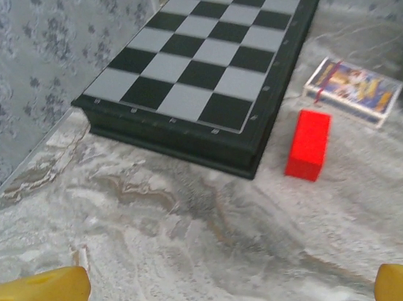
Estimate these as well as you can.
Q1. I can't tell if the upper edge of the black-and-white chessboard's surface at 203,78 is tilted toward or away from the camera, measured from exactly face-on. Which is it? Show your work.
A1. Normal (right, down, forward): x=-0.10, y=-0.61, z=-0.79
Result: away

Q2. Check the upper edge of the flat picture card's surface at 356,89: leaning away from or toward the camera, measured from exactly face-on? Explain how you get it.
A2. Normal (right, down, forward): x=-0.11, y=-0.59, z=-0.80
Result: away

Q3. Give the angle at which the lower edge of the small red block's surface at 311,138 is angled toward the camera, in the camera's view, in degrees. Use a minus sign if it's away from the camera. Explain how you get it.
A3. Normal (right, down, forward): x=-0.10, y=-0.59, z=-0.80
Result: 39

